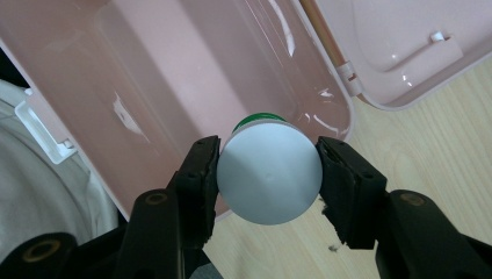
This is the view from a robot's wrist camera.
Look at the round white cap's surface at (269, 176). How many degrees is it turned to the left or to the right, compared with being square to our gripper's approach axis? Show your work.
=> Normal (right, down, forward): (0.00, 0.15, -0.99)
Fingers: (-0.01, -0.31, 0.95)
Result: 0 deg
